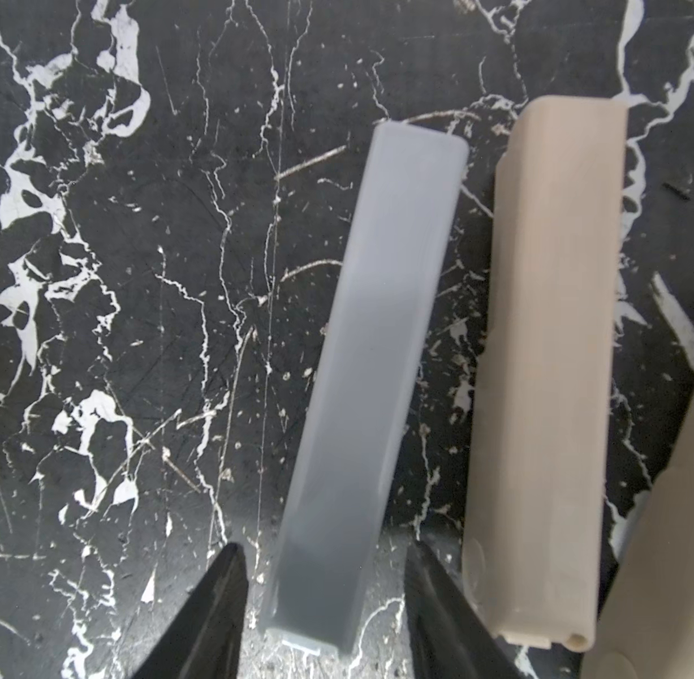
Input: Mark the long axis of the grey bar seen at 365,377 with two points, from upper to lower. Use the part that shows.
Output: 426,128 and 297,645
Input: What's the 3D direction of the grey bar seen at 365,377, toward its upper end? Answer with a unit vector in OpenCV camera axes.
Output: (0.26, -0.96, 0.08)
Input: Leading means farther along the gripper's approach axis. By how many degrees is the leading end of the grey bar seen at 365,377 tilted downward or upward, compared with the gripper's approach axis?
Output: 60° up
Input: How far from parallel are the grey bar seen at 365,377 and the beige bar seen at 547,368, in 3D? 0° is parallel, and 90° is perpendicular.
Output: 10°
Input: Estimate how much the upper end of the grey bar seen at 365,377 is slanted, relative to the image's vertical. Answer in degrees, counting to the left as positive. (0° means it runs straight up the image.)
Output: -14
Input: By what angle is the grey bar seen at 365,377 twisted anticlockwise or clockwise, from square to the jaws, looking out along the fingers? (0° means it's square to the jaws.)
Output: 17° clockwise
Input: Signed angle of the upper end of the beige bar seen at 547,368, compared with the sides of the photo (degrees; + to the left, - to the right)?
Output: -5
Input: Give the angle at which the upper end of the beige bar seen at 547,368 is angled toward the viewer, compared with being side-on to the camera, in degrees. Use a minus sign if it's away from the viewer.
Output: -1
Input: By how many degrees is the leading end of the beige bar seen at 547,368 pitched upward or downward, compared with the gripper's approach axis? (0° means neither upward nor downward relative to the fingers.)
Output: 62° up
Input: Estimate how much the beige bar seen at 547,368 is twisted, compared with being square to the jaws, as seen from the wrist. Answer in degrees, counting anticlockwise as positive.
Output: -6
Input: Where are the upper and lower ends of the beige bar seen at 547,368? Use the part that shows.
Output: 570,91 and 523,647
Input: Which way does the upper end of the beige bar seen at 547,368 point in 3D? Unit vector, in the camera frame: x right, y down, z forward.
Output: (0.10, -0.99, 0.04)
